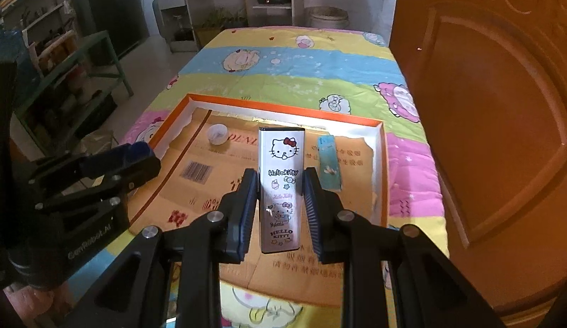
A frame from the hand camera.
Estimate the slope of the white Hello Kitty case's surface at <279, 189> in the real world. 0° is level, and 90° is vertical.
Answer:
39 deg
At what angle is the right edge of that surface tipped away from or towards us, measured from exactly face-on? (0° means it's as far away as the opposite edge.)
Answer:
5 deg away from us
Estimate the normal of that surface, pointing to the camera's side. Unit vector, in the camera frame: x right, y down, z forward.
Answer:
(0.10, 0.05, -0.99)
